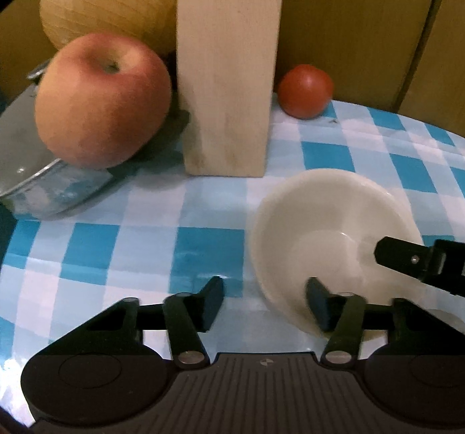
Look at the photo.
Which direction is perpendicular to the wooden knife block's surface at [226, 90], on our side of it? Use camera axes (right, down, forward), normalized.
[-0.05, 0.71, -0.71]
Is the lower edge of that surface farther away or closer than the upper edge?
Farther away
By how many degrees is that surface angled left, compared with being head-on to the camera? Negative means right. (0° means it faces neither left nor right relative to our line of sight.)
6
